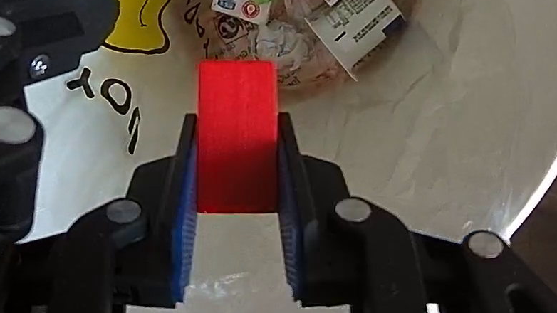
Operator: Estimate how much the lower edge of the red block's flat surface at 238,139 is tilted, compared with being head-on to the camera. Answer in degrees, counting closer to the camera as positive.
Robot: 4
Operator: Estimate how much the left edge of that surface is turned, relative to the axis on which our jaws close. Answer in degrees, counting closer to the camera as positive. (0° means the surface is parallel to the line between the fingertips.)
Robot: -2
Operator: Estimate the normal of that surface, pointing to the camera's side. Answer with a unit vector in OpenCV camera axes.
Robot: x=0.06, y=-0.03, z=-1.00
